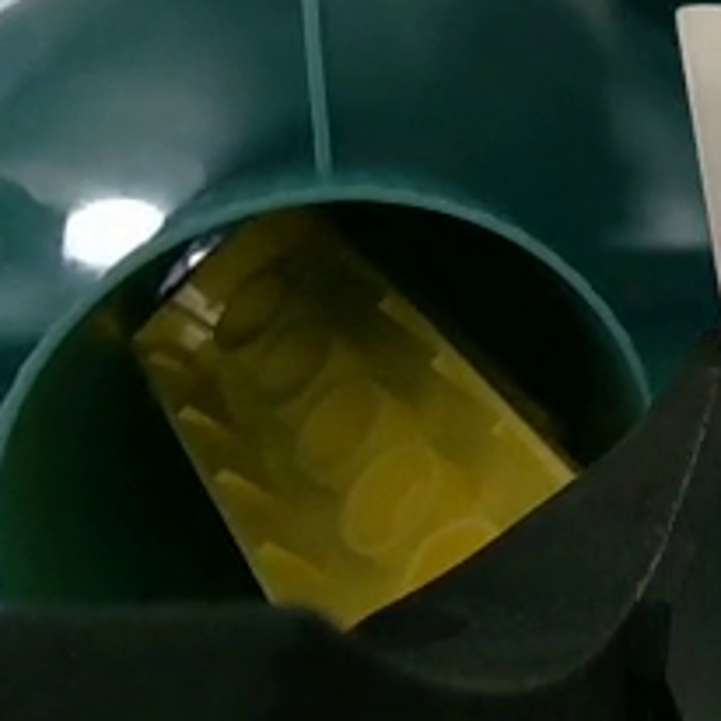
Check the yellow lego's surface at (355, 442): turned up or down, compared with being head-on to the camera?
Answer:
up
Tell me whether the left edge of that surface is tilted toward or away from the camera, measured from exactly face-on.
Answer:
away
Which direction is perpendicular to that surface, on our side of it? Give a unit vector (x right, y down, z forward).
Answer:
x=-0.58, y=-0.49, z=-0.65
